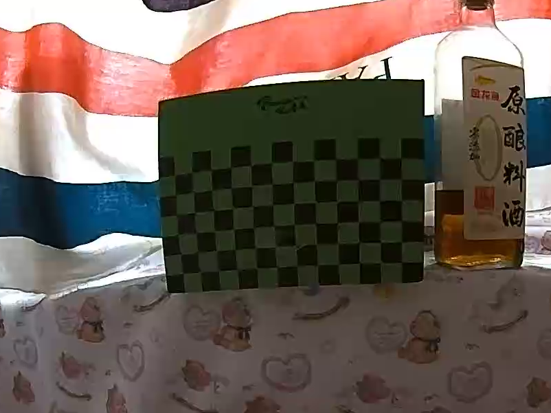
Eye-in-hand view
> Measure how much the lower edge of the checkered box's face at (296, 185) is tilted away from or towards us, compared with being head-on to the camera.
0°.
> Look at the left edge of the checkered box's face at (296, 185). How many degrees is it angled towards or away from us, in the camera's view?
8° away from us.
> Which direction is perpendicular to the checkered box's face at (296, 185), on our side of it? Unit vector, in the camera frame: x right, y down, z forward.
x=-0.18, y=0.05, z=-0.98
